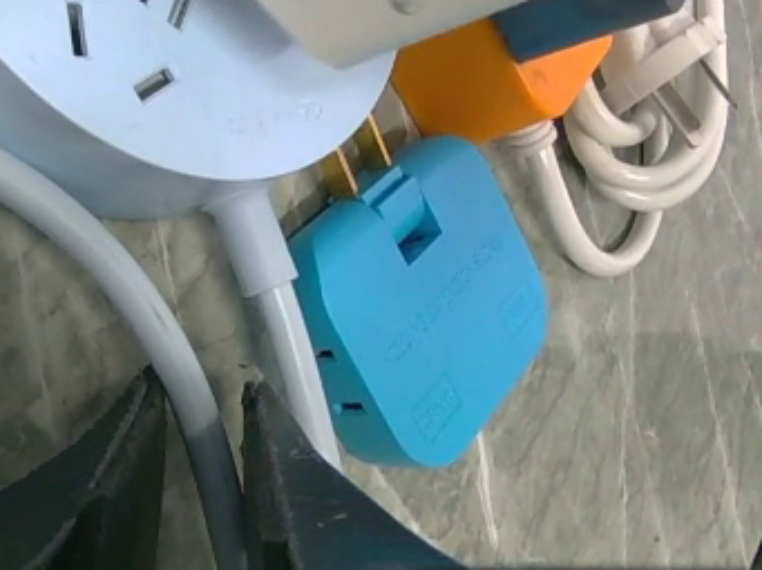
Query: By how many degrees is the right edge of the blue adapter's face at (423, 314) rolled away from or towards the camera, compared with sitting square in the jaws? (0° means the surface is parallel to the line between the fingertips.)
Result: Away by 37 degrees
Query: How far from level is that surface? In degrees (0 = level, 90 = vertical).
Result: 2 degrees
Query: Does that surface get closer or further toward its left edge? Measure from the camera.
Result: Closer
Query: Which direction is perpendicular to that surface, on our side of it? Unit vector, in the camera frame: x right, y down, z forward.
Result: x=0.71, y=-0.13, z=-0.69
